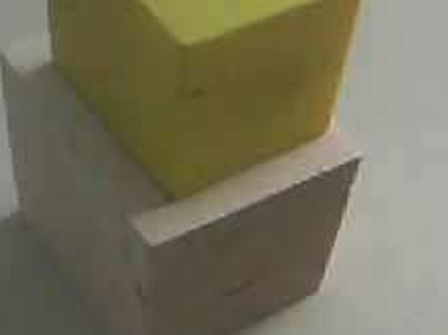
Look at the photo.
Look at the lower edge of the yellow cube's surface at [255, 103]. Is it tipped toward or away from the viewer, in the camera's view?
Away.
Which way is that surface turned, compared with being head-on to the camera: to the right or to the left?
Right.
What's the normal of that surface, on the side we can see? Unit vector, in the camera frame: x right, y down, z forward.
x=0.54, y=0.68, z=-0.50
